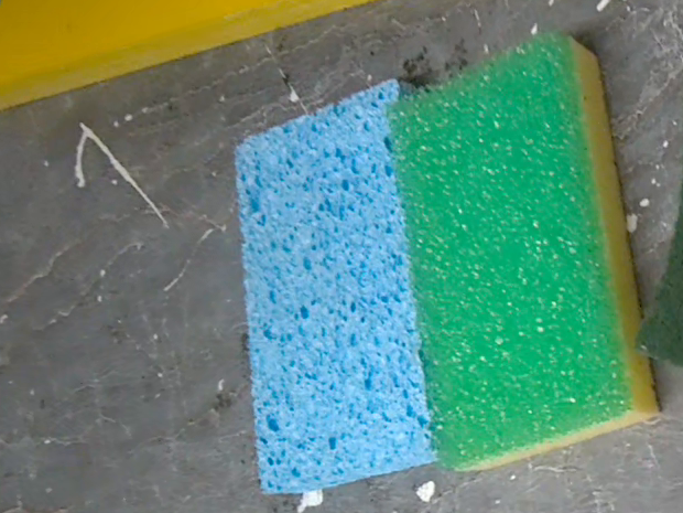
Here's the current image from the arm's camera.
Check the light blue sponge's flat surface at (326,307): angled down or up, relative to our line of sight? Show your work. Normal (right, down, forward): (-0.77, -0.20, -0.61)
Result: Up.
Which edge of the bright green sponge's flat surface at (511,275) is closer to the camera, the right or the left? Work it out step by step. Normal (right, down, forward): (-0.77, -0.20, -0.60)
Result: Right.
